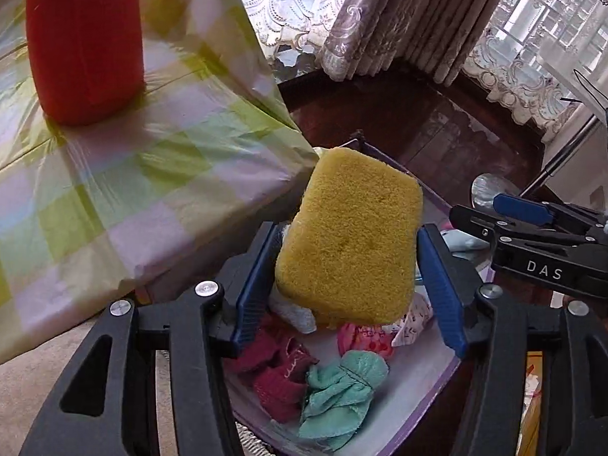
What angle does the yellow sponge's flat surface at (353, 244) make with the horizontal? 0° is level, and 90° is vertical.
12 degrees
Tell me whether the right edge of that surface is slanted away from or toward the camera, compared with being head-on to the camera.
away from the camera
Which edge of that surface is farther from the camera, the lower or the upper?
the upper edge
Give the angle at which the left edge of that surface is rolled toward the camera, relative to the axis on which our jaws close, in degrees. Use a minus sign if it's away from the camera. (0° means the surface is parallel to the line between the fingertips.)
17
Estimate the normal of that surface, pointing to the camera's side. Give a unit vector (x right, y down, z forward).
x=0.19, y=-0.27, z=-0.94
